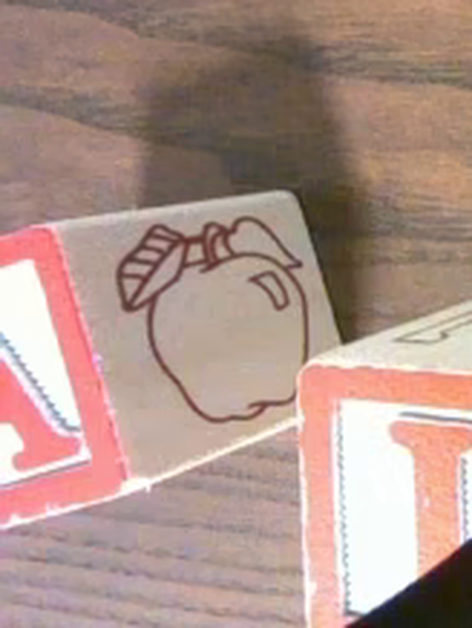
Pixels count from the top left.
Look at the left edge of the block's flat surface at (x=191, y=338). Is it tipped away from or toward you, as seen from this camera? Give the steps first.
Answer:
Normal (right, down, forward): (0.63, -0.22, -0.75)
Result: toward
